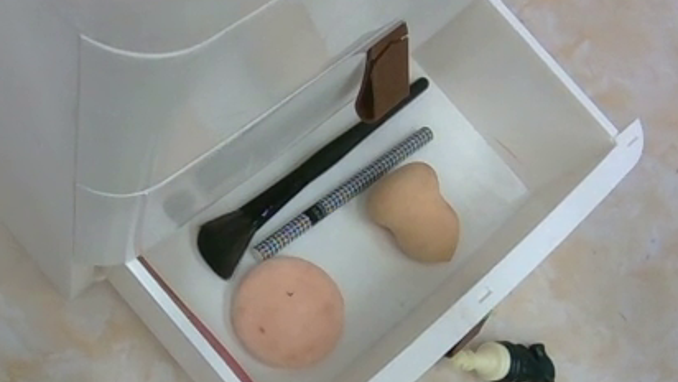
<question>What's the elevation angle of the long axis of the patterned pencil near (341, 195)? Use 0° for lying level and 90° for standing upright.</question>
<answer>2 degrees</answer>
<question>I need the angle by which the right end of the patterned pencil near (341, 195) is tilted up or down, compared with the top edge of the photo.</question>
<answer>Up by 36 degrees</answer>
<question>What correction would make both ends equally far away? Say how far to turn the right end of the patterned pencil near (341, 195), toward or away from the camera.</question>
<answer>Turn it toward the camera by 33 degrees</answer>
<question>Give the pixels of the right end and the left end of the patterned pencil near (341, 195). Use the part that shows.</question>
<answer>(431, 130) and (256, 255)</answer>
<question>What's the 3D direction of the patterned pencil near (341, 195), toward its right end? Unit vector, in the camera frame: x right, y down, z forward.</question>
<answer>[0.69, -0.49, 0.54]</answer>
